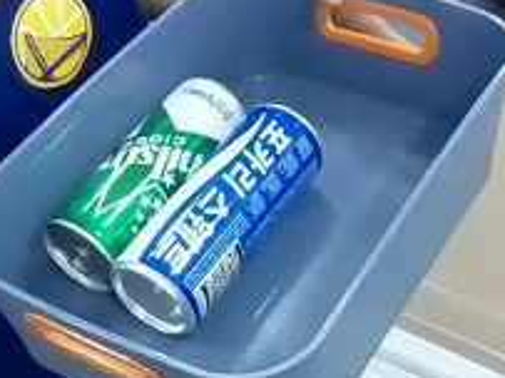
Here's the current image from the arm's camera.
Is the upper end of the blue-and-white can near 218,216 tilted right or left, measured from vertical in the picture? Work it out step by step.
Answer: Ends: upper 301,117; lower 137,317
Result: Right.
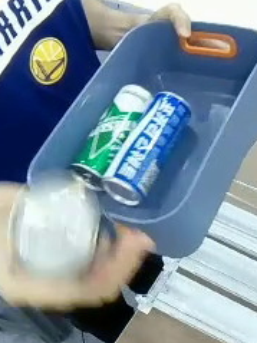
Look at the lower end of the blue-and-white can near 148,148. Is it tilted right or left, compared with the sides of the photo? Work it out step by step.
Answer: Ends: lower 117,201; upper 180,97
Result: Left.
